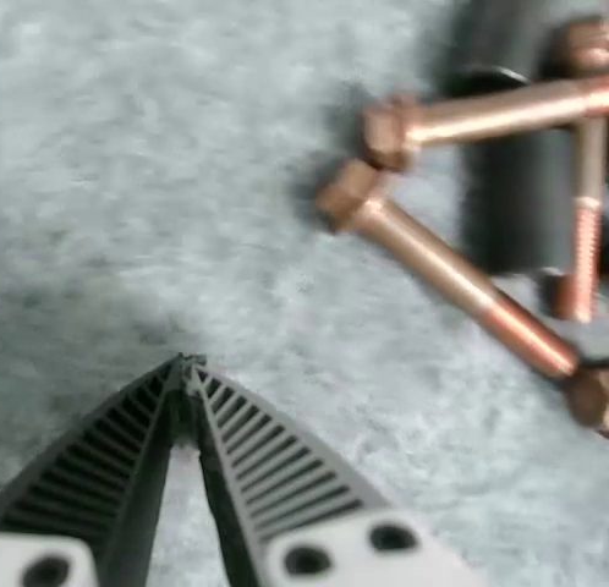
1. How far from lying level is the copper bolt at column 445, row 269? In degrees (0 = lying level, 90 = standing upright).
5 degrees
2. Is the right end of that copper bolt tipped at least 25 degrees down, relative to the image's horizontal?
yep
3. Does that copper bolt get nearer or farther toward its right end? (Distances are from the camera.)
farther
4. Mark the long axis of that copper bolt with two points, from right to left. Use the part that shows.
column 572, row 373 and column 334, row 178
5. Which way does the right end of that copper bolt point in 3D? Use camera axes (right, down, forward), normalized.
x=0.76, y=0.61, z=0.22
